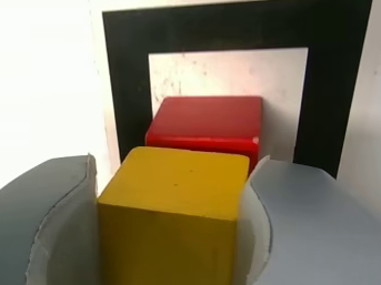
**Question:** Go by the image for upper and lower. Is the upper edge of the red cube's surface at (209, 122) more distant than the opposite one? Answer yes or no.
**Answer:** Yes.

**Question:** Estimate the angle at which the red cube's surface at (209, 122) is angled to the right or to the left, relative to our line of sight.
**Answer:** 1 deg to the left.

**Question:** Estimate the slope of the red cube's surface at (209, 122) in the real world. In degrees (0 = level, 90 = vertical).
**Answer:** 89 deg.

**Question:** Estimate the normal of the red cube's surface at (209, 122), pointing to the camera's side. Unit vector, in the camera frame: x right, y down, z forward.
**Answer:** [-0.02, -0.90, -0.44]

